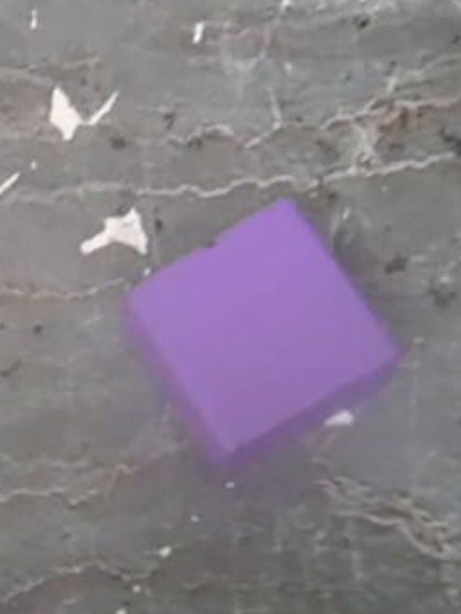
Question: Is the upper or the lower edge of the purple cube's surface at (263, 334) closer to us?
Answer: lower

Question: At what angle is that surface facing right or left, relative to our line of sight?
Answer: 5° right

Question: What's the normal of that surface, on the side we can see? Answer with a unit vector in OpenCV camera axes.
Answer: [0.06, -0.39, -0.92]

